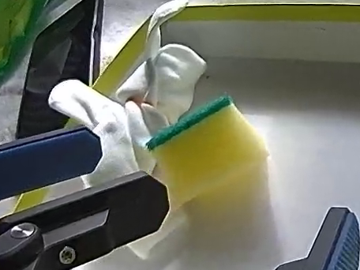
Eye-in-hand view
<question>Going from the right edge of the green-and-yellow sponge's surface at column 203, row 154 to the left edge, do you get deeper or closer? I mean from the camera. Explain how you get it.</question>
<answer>Normal (right, down, forward): (-0.26, 0.20, -0.95)
Result: deeper</answer>
